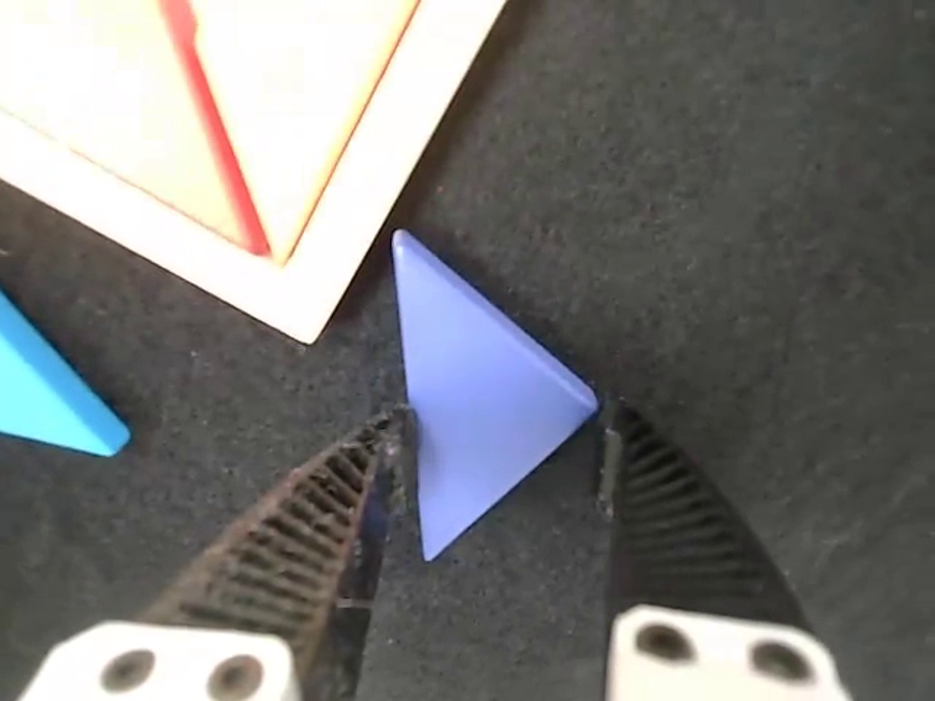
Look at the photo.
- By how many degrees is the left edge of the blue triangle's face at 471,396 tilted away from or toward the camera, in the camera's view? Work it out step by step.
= Normal (right, down, forward): x=-0.09, y=0.37, z=-0.92
Result: 5° away
